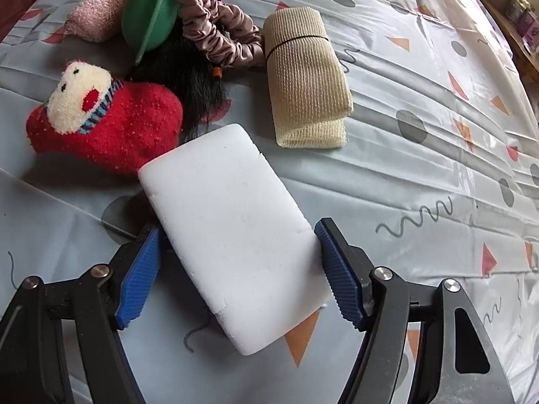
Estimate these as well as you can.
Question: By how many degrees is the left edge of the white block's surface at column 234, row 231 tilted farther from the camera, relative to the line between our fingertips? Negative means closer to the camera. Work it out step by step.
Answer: Normal (right, down, forward): [0.18, -0.26, -0.95]
Line between the fingertips: [0.99, -0.01, 0.11]
Result: -5

